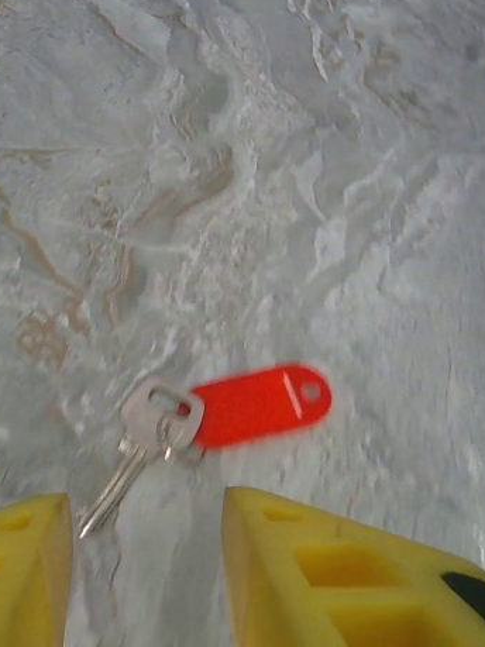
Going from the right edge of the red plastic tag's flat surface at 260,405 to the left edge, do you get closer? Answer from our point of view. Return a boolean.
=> True
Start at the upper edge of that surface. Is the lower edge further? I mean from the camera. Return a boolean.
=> False
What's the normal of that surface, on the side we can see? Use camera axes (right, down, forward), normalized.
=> (0.12, -0.46, -0.88)
